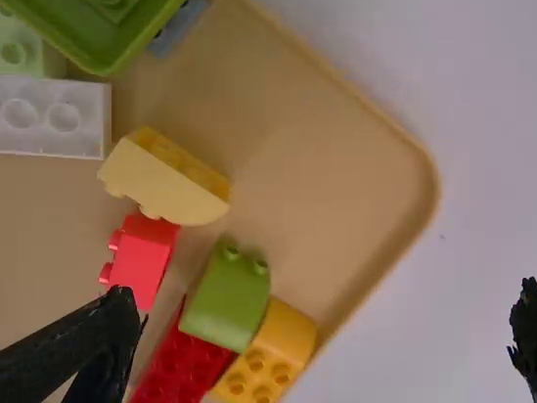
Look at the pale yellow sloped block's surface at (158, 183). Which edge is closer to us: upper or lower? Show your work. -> Normal (right, down, forward): x=0.01, y=0.30, z=-0.95
Result: upper
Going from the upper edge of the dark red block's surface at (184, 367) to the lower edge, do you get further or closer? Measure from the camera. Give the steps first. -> Normal (right, down, forward): x=-0.05, y=0.28, z=-0.96
Result: further
